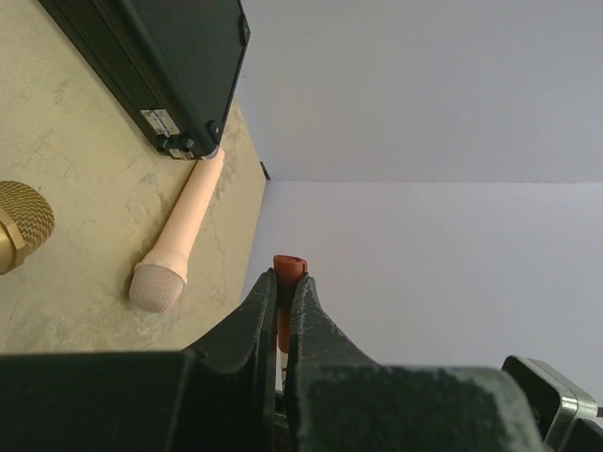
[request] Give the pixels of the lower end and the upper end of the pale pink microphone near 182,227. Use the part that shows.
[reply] 145,310 and 218,148
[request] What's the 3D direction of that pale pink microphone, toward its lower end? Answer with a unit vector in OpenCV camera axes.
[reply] (-0.09, 0.70, -0.70)
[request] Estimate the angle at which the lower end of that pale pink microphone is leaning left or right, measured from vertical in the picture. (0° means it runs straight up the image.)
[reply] Left by 24 degrees.
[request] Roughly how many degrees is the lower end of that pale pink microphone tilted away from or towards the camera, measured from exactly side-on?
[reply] Towards by 42 degrees.
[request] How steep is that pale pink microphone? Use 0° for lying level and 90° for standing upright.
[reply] 4 degrees.
